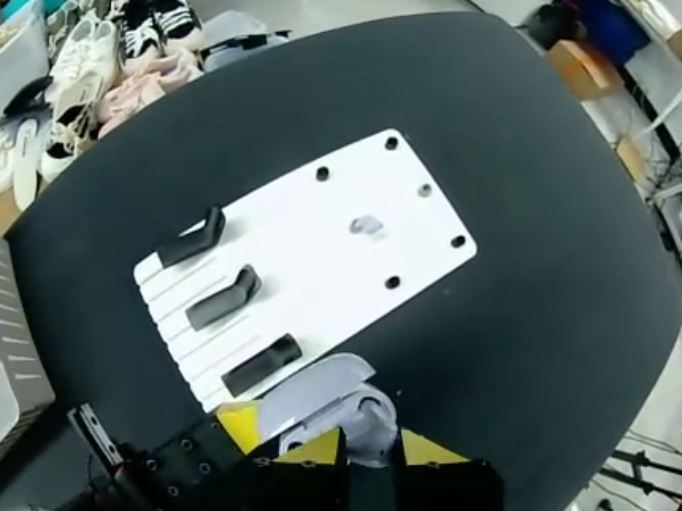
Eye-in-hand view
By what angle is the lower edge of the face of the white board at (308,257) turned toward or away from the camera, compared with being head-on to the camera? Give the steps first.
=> Normal (right, down, forward): [0.12, -0.24, -0.96]
Result: 14° toward
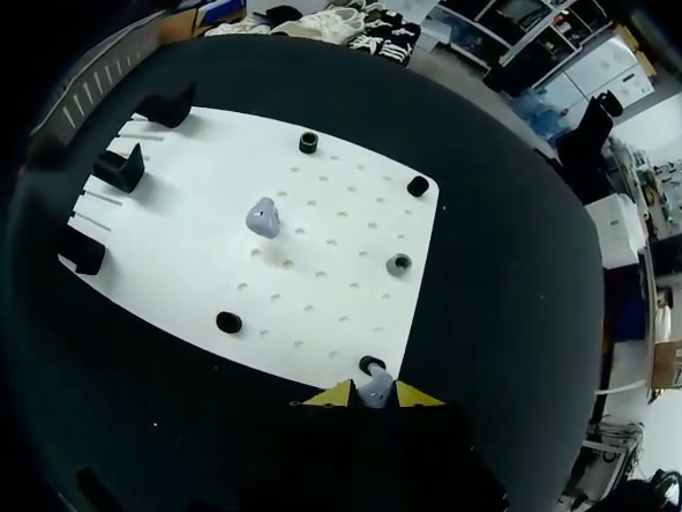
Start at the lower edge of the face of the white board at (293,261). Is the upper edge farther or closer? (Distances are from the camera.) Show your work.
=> Normal (right, down, forward): [0.19, -0.27, -0.95]
Result: farther
